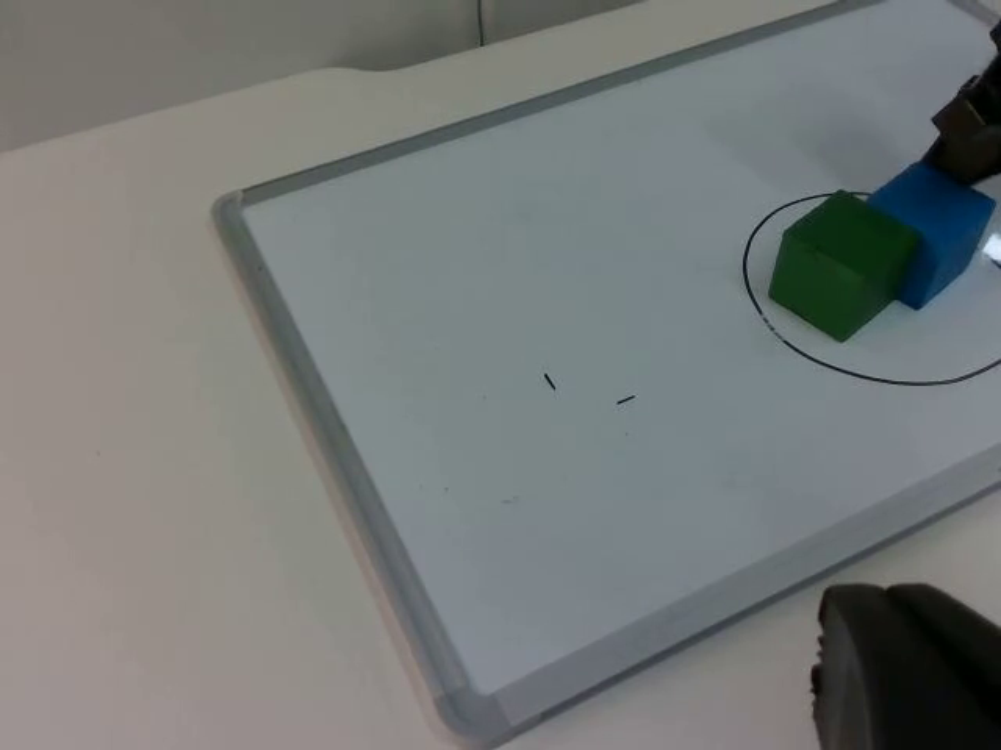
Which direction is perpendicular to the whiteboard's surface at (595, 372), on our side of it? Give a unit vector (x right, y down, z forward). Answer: (-0.05, -0.67, -0.74)
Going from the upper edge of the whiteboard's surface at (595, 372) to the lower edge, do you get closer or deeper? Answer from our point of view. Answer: Closer
